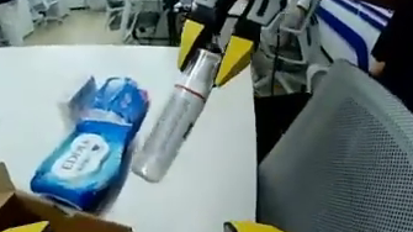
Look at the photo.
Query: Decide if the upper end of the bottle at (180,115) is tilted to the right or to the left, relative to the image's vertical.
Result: right
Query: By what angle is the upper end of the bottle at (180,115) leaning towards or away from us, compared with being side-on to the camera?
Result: 9° away
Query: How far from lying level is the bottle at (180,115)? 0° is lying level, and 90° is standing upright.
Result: 39°
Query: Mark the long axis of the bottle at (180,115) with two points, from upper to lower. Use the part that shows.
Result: (214,51) and (144,177)
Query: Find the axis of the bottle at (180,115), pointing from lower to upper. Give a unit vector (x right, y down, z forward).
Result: (0.46, -0.87, 0.18)
